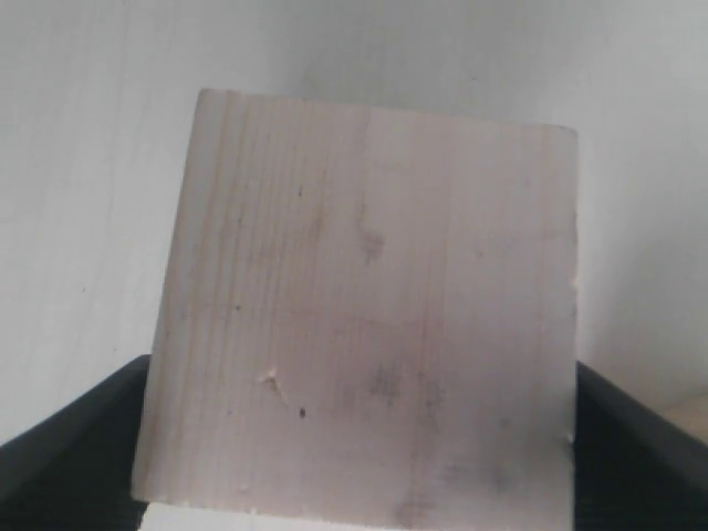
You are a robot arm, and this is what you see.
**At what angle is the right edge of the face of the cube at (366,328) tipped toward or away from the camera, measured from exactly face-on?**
2 deg away

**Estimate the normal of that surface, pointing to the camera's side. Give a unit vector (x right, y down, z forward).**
x=0.02, y=-0.14, z=-0.99

